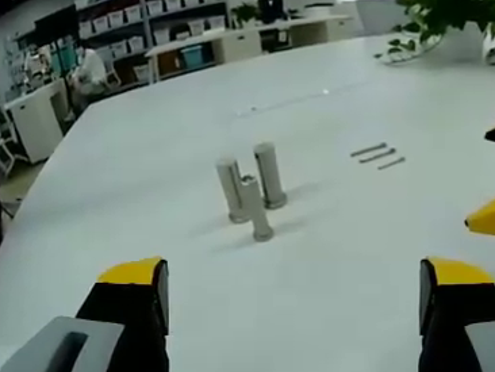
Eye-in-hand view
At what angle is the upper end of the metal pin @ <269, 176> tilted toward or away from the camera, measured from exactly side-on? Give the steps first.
Ends: upper <262, 143>; lower <276, 208>
Axis, lower to upper (right, down, forward): x=-0.21, y=-0.82, z=-0.53
Result: 31° toward

